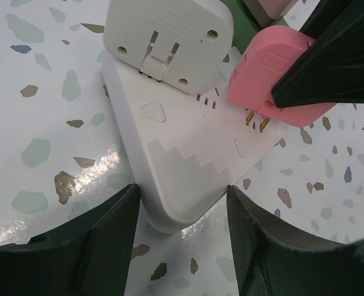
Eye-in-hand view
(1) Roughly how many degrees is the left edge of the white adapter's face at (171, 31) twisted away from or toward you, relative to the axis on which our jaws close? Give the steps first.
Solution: Normal (right, down, forward): (-0.17, 0.81, -0.57)
Line between the fingertips: (1.00, 0.00, -0.04)
Result: 8 deg away.
